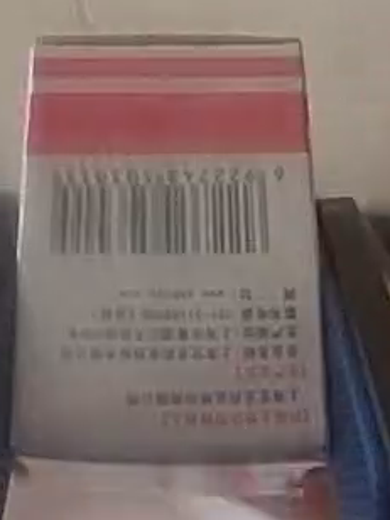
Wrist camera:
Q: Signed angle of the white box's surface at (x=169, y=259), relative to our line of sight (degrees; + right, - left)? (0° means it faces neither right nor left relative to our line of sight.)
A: 0
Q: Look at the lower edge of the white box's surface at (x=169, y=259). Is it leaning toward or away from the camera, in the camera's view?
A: Toward
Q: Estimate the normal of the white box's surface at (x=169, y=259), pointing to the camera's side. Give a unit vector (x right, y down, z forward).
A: x=0.02, y=-0.30, z=-0.95
